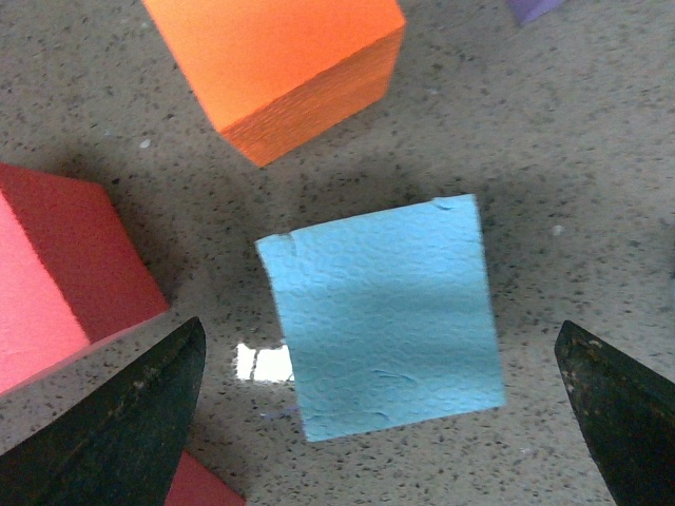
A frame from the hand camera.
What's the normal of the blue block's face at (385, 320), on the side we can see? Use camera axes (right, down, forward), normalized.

(0.02, 0.03, -1.00)

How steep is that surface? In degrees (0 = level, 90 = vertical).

0 degrees

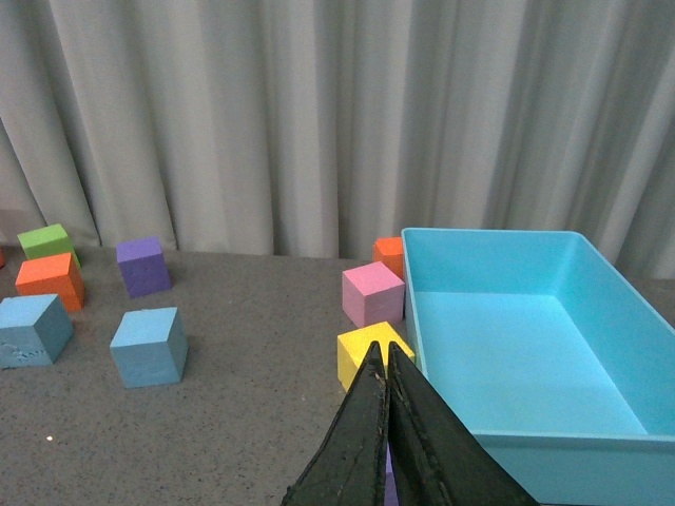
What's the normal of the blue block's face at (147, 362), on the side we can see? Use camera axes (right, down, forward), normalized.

(0.16, 0.56, -0.82)

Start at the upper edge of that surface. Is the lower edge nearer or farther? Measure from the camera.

farther

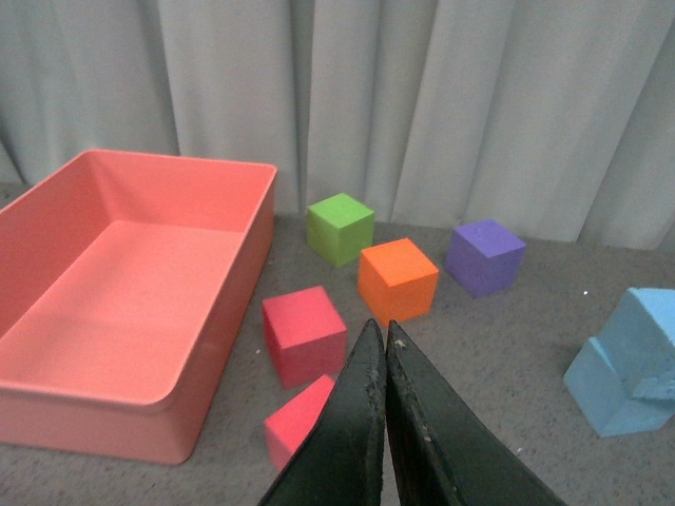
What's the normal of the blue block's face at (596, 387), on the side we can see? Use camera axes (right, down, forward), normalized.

(-0.99, 0.05, -0.12)

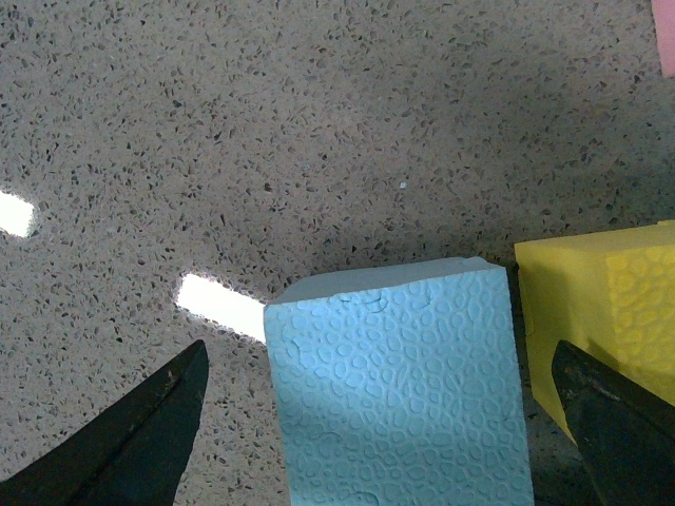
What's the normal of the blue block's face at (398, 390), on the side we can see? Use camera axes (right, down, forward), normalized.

(-0.10, 0.04, -0.99)

